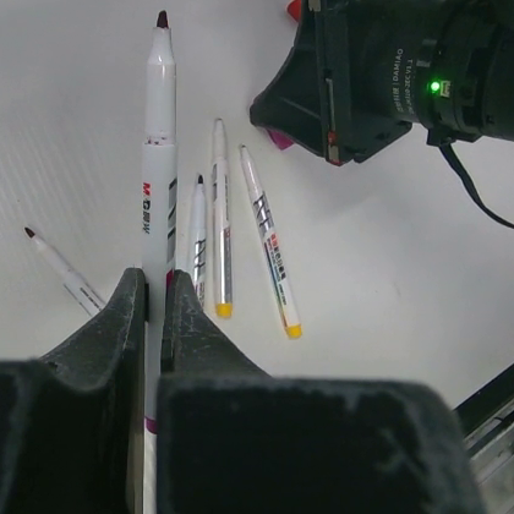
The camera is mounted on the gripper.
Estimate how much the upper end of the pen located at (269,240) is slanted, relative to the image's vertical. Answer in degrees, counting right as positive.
-15
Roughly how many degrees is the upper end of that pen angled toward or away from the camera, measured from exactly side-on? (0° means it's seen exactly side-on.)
3 degrees away from the camera
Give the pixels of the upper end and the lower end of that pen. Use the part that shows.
(243,145) and (295,338)
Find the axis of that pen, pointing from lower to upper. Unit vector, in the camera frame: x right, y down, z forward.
(-0.25, -0.97, 0.02)
